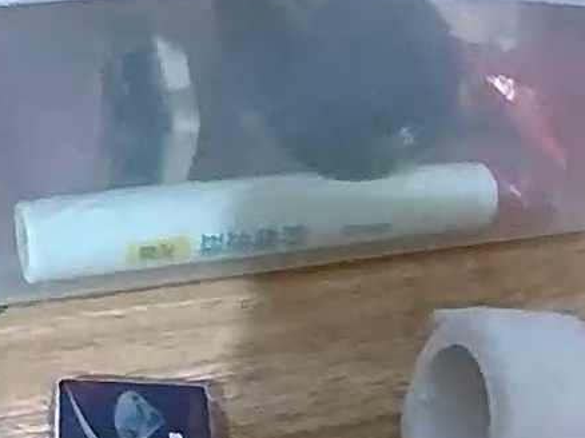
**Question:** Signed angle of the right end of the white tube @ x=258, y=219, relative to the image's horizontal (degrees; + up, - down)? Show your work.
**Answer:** Ends: right x=498, y=199; left x=17, y=242
Result: 5

